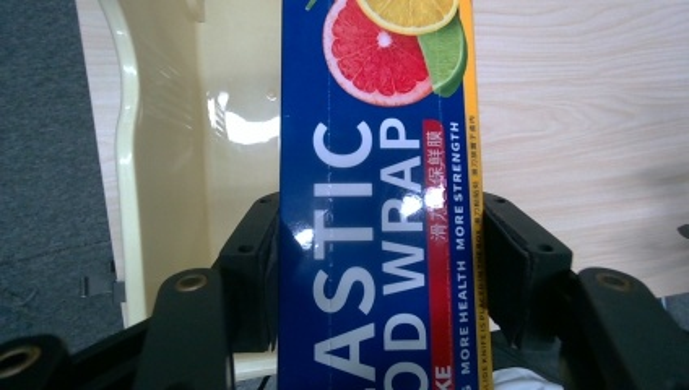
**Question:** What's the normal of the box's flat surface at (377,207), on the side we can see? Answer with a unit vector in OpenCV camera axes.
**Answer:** x=0.03, y=-0.12, z=-0.99

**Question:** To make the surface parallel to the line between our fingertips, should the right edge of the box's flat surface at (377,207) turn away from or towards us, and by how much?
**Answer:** turn it towards us by 2°

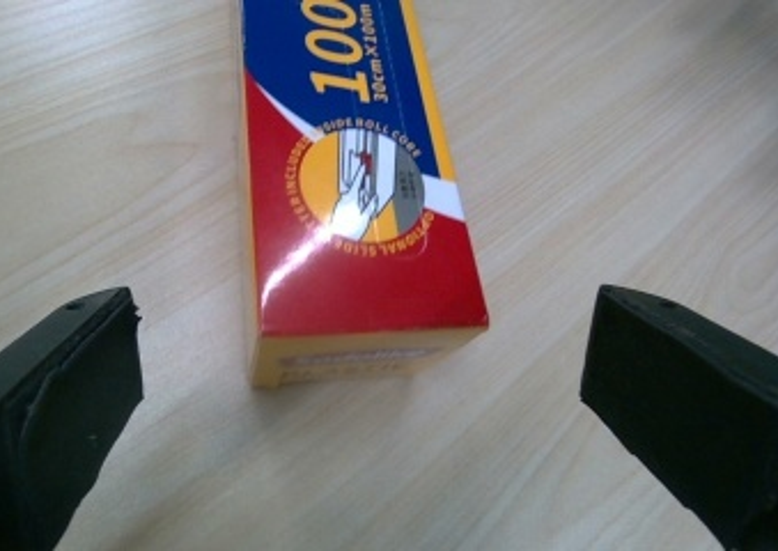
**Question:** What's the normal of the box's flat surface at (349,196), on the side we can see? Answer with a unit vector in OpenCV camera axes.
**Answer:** x=0.31, y=-0.39, z=-0.87

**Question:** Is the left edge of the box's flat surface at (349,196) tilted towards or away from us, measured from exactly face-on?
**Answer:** towards

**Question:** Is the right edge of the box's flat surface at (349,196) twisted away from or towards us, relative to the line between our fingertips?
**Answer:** away

